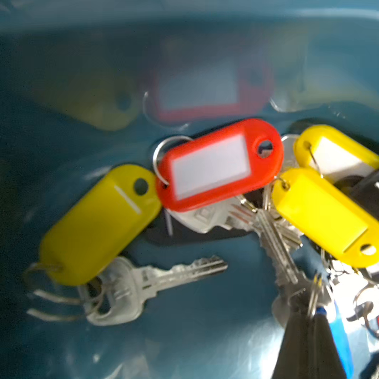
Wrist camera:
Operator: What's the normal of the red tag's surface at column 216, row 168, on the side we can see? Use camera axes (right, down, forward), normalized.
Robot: (-0.54, 0.02, -0.84)
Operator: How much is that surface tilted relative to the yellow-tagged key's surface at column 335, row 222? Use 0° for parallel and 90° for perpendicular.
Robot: 11°
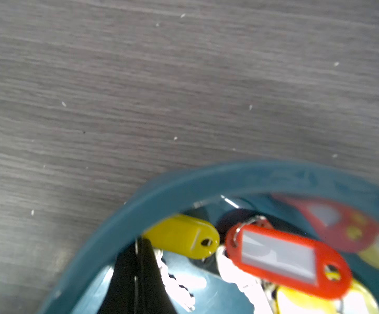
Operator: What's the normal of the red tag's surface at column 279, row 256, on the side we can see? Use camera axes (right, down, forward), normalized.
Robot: (0.24, -0.24, -0.94)
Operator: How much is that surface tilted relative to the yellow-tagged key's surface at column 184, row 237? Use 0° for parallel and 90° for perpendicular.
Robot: 24°
